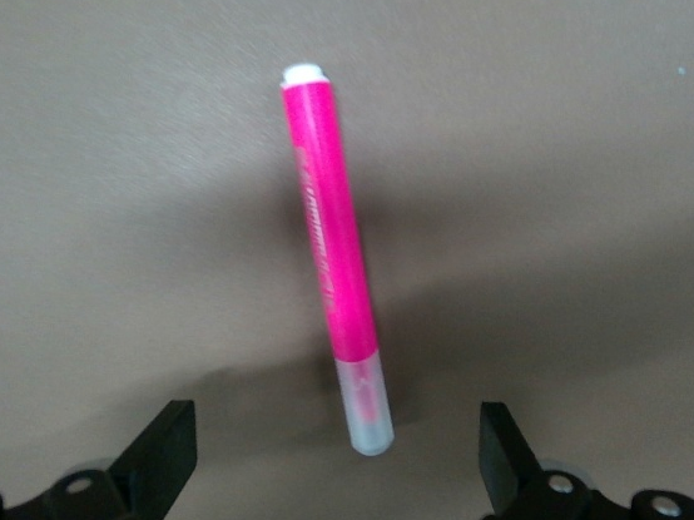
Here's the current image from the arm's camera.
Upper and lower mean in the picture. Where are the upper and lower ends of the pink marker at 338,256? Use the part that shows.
304,63 and 373,456
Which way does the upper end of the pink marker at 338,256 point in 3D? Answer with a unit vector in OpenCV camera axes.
[-0.17, -0.96, -0.24]
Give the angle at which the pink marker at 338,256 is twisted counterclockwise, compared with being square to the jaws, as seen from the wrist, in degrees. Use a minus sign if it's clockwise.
8
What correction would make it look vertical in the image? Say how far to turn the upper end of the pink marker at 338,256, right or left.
turn it right by 10°
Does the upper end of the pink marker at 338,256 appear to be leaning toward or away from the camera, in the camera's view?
toward
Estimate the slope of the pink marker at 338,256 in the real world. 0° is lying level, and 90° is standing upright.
0°
